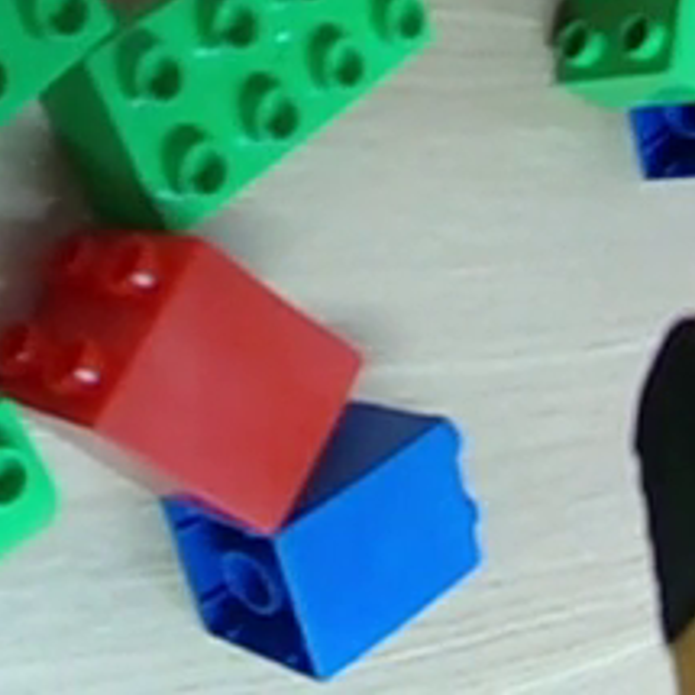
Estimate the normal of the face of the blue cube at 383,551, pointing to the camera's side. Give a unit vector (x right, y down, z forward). [0.67, 0.13, -0.73]
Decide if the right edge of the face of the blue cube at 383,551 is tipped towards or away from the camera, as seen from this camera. away
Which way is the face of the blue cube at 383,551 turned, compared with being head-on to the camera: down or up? down
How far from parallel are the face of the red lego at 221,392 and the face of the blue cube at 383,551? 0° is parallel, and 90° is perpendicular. 2 degrees
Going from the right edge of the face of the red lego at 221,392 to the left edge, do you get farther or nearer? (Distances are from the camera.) nearer
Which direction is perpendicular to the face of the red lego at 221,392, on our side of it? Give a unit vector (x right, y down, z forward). [0.65, 0.13, -0.75]
